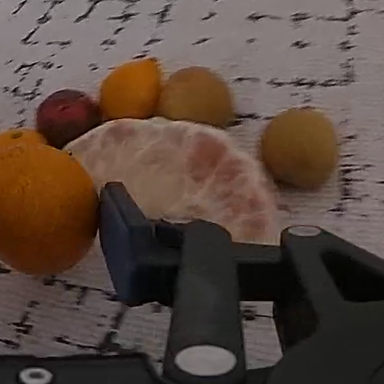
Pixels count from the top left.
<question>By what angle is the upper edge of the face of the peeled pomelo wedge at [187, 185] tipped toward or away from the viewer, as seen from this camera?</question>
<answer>27° away</answer>
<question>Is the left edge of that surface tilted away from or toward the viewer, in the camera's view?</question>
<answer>away</answer>
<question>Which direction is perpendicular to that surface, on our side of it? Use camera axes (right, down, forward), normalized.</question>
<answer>x=-0.33, y=-0.42, z=-0.85</answer>
